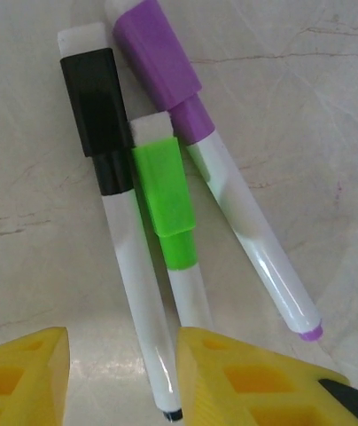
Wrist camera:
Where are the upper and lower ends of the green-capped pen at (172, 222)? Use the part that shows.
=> (144, 117) and (199, 332)
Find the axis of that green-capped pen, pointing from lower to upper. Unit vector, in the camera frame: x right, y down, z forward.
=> x=-0.22, y=-0.92, z=-0.33
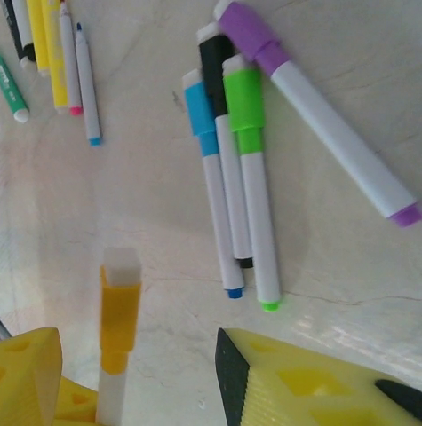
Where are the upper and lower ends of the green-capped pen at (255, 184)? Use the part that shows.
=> (239, 54) and (270, 311)
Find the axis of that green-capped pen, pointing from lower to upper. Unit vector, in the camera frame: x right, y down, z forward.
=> x=-0.14, y=-0.97, z=-0.20
